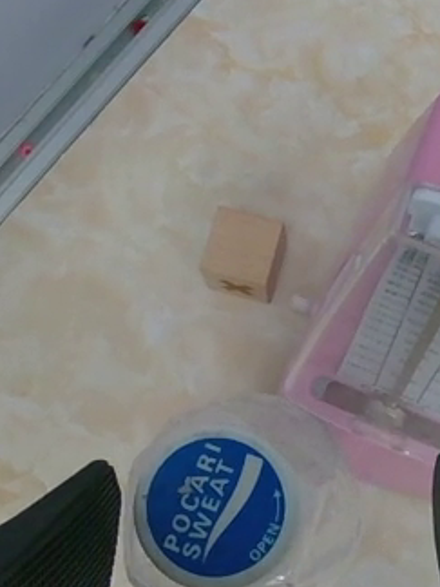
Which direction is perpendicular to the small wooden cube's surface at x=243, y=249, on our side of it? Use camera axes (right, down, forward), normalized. [-0.18, -0.15, -0.97]
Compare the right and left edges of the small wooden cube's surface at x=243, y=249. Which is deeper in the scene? left
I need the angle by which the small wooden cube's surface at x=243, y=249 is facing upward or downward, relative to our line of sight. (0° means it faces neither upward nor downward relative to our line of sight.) 12 deg up
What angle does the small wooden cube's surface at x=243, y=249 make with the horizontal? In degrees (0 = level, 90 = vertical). 8 deg
